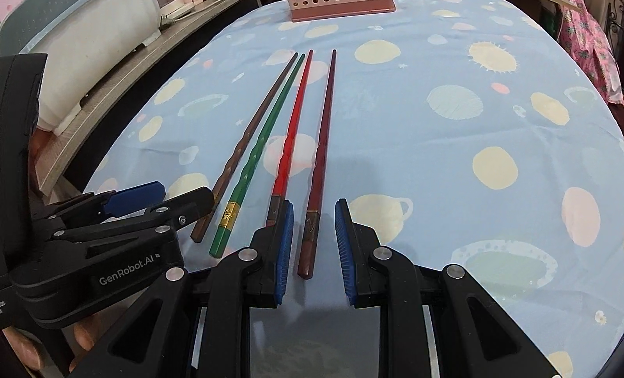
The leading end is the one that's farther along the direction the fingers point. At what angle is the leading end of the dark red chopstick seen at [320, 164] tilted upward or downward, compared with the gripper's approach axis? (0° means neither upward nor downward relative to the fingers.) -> 35 deg upward
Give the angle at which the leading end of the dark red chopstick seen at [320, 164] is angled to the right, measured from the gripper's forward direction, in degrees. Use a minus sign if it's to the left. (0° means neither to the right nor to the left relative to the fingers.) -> 8
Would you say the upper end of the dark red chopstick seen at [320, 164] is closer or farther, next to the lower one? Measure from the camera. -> farther
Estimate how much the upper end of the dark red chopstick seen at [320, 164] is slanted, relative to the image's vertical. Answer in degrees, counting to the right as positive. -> 8
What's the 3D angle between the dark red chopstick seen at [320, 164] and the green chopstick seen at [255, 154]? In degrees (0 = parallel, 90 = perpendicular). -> 5 deg
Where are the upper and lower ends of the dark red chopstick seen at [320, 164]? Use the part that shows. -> [334, 49] and [304, 279]
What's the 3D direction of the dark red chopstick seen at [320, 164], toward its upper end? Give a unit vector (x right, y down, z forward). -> [0.13, -0.85, 0.51]
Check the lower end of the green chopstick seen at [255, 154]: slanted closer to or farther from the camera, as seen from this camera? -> closer to the camera
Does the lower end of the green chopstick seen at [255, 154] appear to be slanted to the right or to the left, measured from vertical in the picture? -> to the left
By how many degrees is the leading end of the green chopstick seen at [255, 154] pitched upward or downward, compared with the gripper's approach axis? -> 36 deg upward
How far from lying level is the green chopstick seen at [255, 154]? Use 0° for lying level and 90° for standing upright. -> 0 deg
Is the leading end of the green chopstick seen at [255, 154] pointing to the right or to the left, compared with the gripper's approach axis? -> to the right
